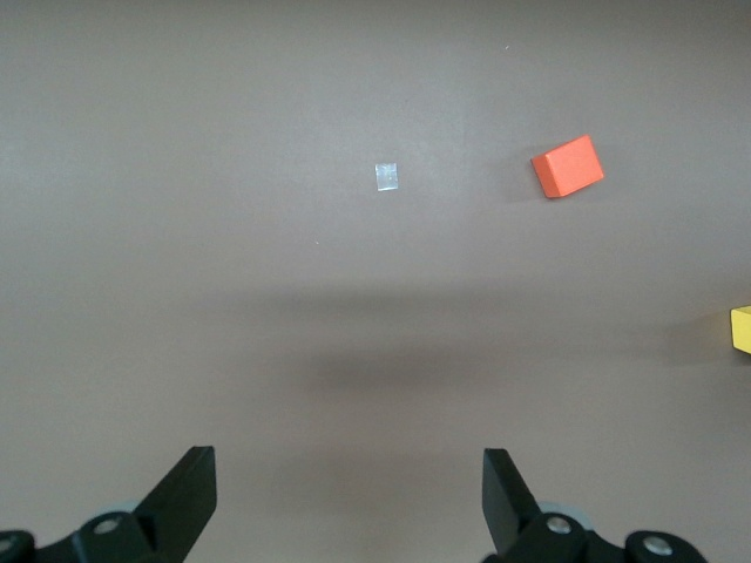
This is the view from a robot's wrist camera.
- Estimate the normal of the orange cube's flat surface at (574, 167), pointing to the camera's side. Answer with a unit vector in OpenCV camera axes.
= (-0.03, 0.15, -0.99)
